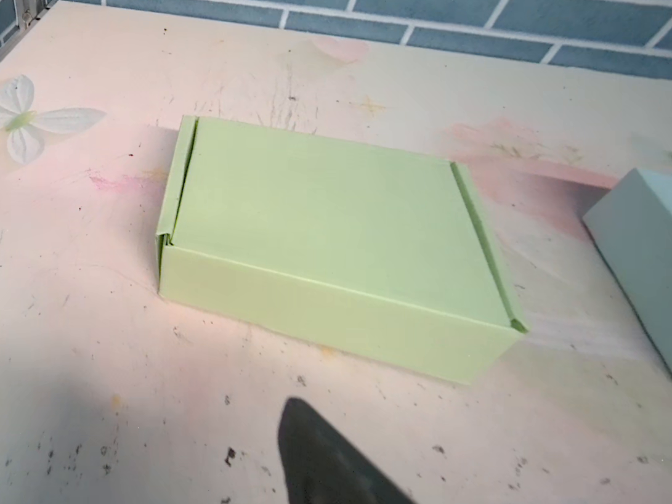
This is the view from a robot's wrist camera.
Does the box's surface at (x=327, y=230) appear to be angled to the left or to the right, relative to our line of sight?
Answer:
To the right.
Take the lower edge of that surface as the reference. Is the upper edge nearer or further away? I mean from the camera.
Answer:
Further away.
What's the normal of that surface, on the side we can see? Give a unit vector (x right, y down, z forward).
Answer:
[0.36, -0.60, -0.71]
